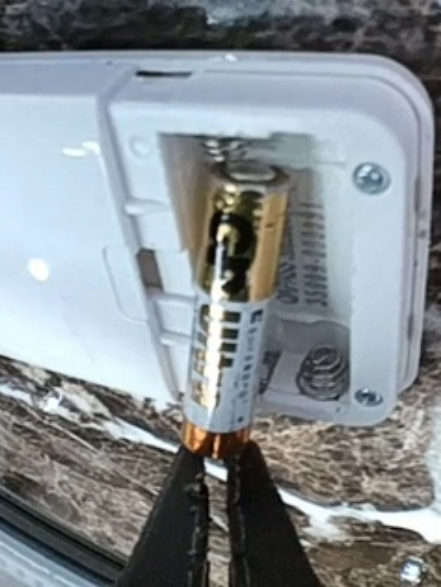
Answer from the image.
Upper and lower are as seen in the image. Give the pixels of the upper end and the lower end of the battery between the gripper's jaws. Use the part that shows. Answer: (x=249, y=160) and (x=213, y=456)
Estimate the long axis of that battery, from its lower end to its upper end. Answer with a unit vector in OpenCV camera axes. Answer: x=0.10, y=-0.88, z=-0.46
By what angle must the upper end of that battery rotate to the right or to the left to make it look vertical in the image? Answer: turn it 7 degrees to the left
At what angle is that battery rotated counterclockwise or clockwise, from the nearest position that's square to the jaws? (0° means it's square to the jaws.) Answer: 6 degrees clockwise
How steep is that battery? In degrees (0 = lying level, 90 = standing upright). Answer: 17 degrees
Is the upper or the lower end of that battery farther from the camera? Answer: the lower end
